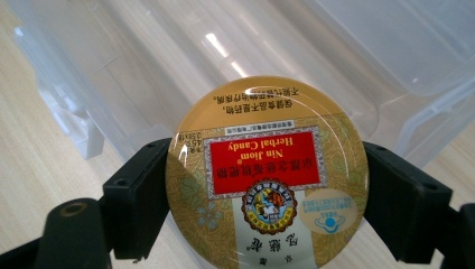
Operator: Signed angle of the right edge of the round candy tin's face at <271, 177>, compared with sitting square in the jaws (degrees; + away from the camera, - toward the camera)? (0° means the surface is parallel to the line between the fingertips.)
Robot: -2
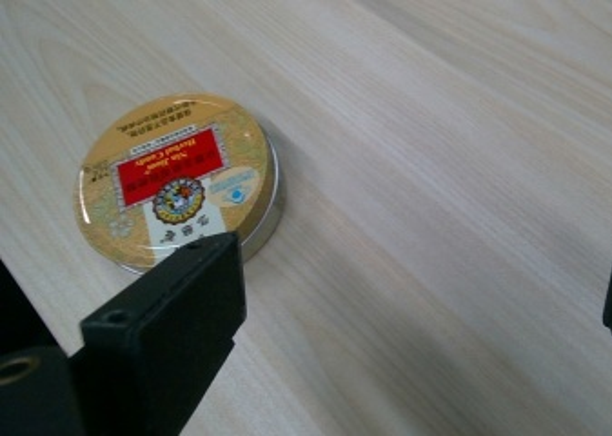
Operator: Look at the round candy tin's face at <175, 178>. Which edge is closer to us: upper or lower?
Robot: lower
